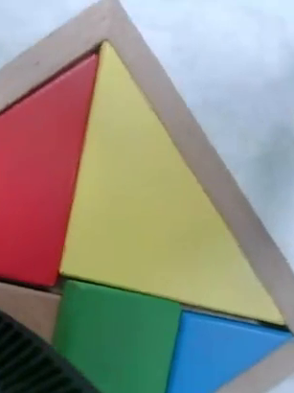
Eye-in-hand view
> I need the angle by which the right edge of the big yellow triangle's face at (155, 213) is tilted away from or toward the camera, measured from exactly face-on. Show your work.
Normal (right, down, forward): (0.39, -0.04, -0.92)
Result: away from the camera by 24°
